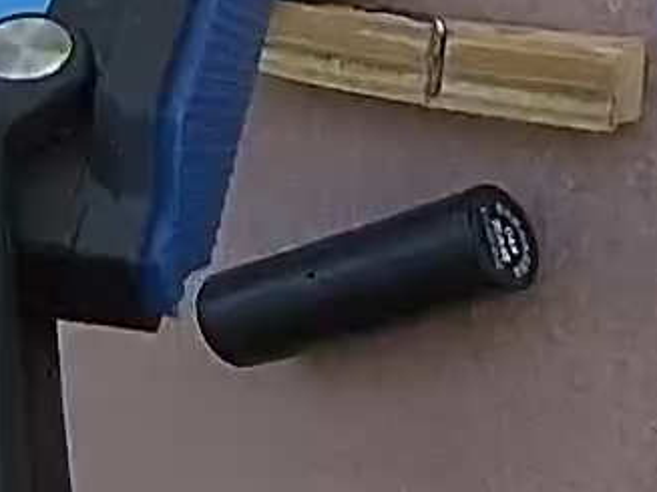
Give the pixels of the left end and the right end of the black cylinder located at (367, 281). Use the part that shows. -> (200, 332) and (531, 221)
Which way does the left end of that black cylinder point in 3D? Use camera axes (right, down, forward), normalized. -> x=-0.76, y=0.30, z=0.58
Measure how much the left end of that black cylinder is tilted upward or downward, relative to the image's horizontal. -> 18 degrees down
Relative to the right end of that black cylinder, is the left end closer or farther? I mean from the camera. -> farther
